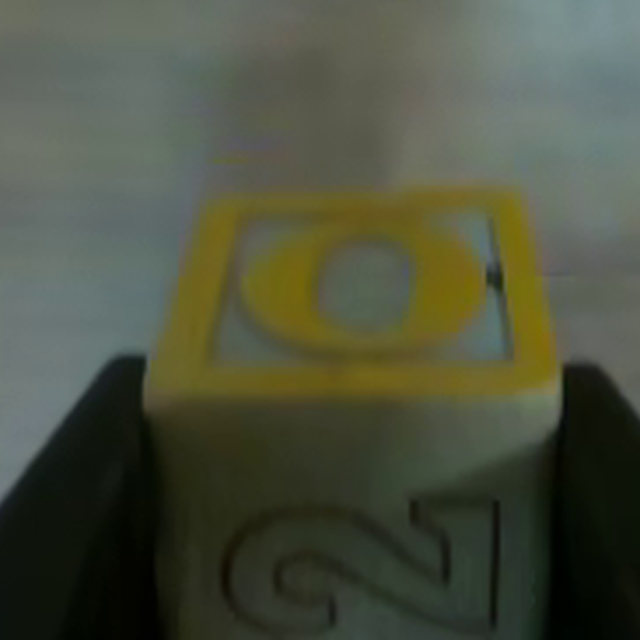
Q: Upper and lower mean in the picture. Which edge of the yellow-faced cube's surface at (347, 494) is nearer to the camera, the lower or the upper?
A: upper
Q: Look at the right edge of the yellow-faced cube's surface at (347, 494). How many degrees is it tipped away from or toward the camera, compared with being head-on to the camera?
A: toward by 1°
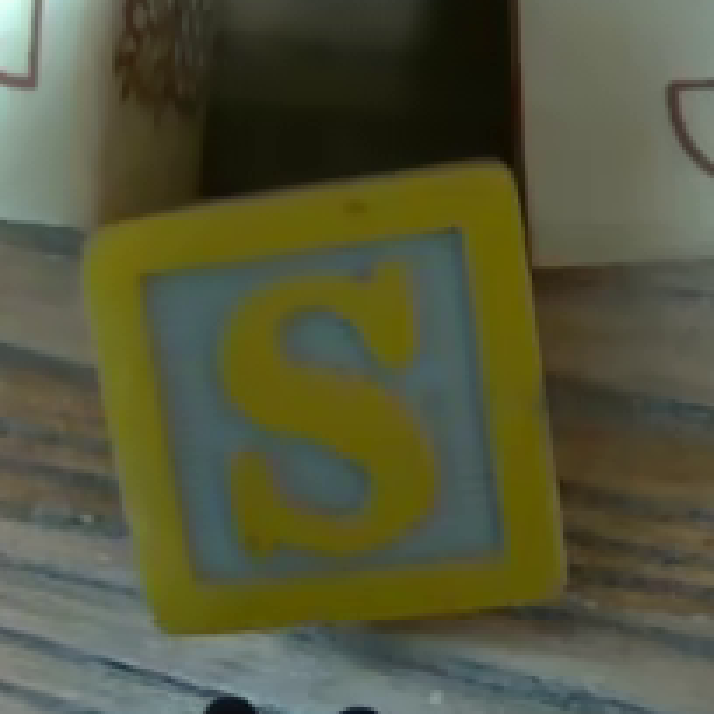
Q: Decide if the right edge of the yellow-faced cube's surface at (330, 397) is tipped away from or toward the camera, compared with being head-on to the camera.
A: toward
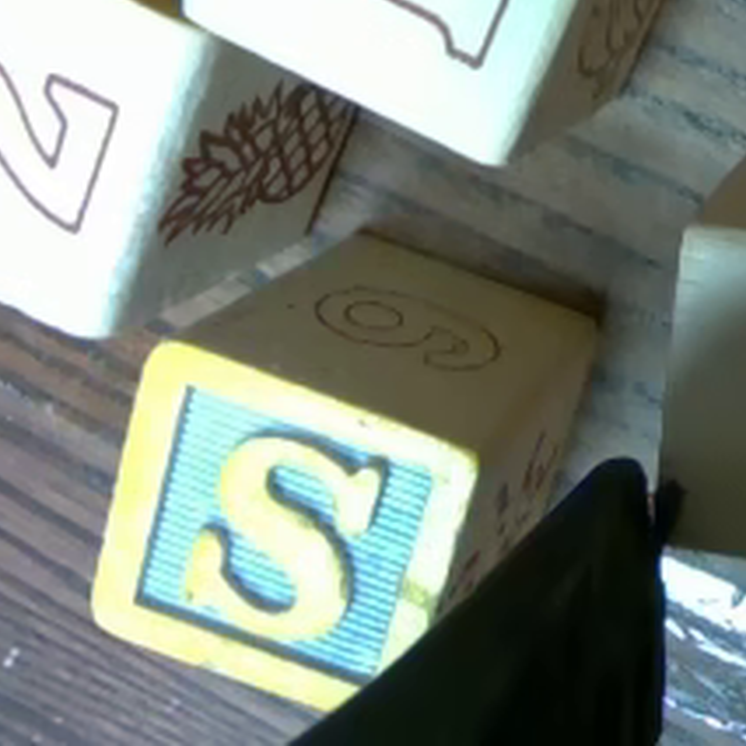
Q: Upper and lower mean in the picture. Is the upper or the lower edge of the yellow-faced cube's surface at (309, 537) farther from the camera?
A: lower
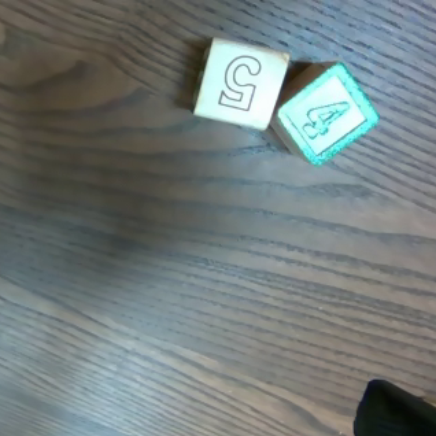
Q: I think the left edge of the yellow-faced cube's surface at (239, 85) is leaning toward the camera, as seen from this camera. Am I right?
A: yes
